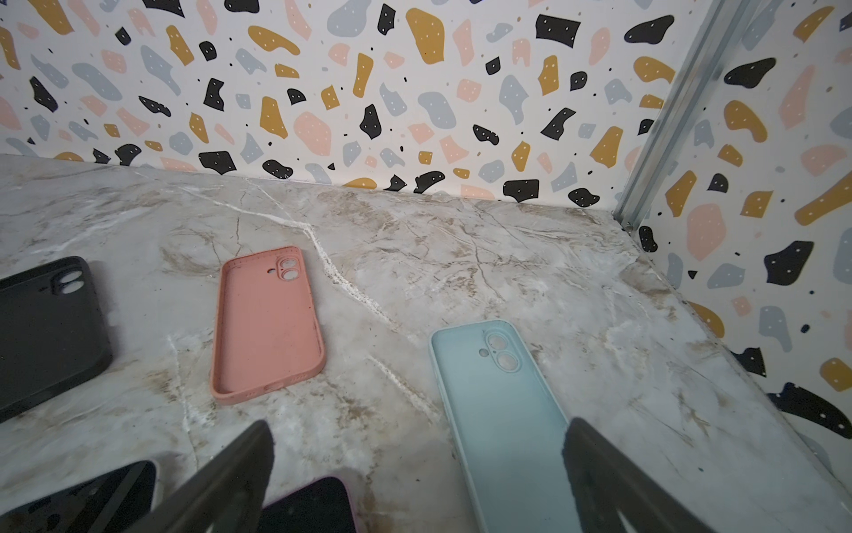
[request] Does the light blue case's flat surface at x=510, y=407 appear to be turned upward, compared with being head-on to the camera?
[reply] yes
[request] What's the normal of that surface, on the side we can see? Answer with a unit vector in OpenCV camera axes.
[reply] [0.02, -0.77, -0.63]
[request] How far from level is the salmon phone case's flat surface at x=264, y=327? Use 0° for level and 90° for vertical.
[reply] 1 degree
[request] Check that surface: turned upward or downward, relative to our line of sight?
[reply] upward
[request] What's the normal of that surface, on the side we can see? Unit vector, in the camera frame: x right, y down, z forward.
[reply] [0.06, -0.77, -0.63]
